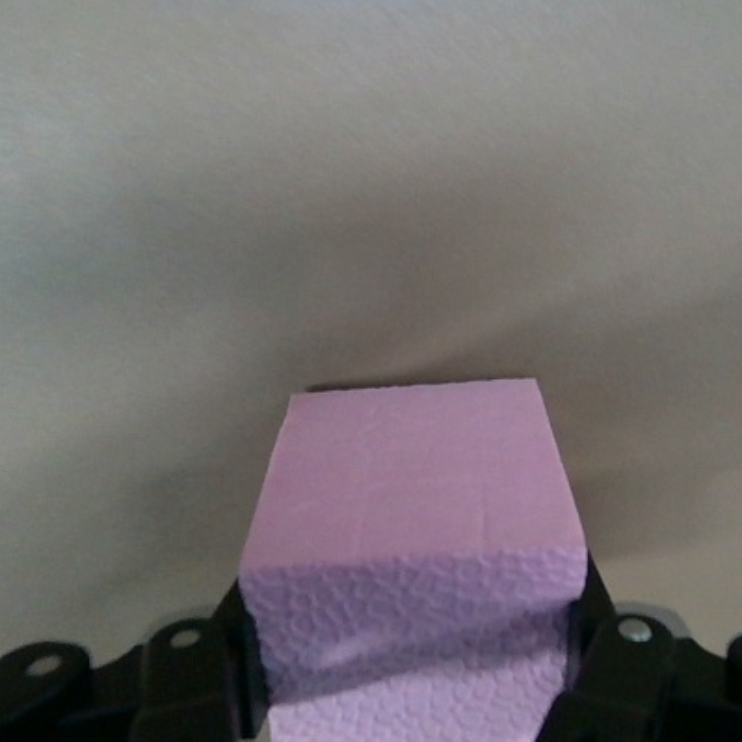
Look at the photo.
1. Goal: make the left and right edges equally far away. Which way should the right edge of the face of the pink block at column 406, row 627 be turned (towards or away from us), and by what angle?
0°
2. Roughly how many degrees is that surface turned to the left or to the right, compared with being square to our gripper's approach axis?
4° right
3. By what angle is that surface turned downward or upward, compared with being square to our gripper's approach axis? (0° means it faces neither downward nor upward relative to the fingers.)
12° down
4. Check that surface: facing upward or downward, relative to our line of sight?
Down
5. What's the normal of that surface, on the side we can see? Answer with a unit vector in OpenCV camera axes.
[-0.05, 0.42, -0.91]
